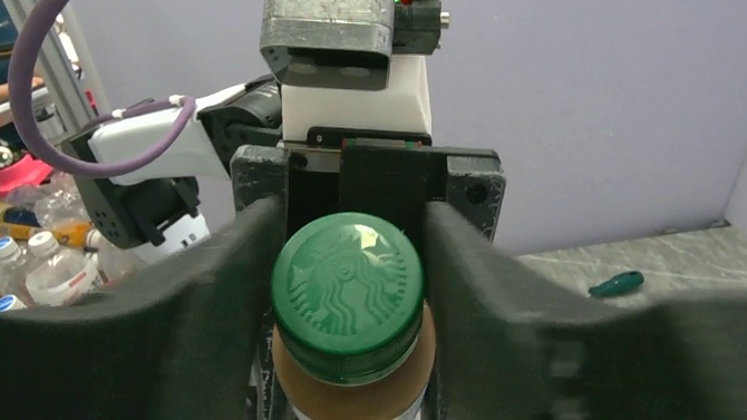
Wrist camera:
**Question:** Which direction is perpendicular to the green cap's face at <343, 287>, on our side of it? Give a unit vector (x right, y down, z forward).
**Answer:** x=-0.06, y=-0.49, z=-0.87

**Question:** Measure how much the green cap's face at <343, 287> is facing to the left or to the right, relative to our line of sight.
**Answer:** 7° left

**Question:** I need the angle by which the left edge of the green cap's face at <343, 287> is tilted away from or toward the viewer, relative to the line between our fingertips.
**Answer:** 4° away

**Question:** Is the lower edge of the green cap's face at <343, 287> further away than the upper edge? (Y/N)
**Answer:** N

